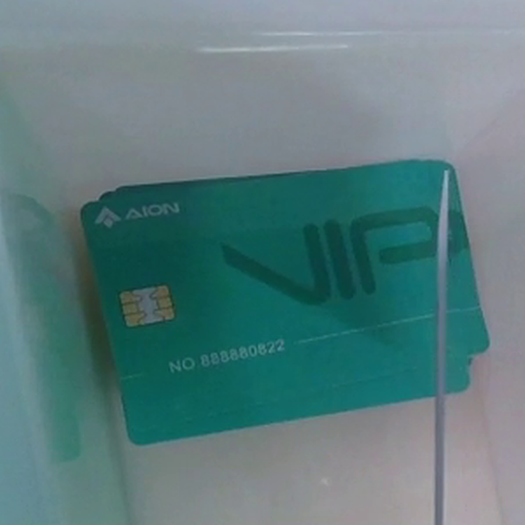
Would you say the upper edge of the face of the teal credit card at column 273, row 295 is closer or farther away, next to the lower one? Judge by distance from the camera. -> farther away
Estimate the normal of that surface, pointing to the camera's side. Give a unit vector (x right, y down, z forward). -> (0.08, -0.22, -0.97)
